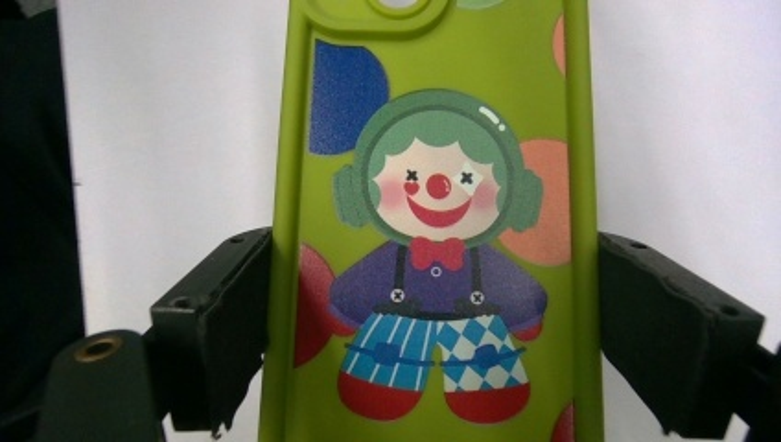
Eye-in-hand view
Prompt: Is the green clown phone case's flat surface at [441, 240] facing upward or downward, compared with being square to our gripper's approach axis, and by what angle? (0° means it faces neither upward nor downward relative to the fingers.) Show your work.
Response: Normal (right, down, forward): [0.01, -0.15, -0.99]
Fingers: [0.00, -0.31, 0.95]
Result: Upward by 27 degrees.

